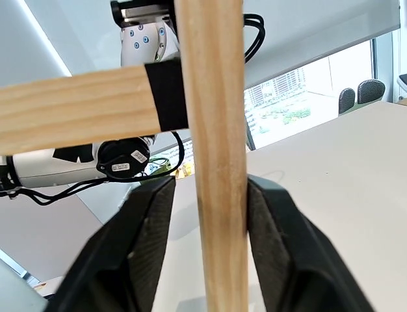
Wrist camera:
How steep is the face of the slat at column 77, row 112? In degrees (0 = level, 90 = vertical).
74°
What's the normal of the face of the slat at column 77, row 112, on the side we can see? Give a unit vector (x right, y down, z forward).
(0.04, 0.10, -0.99)
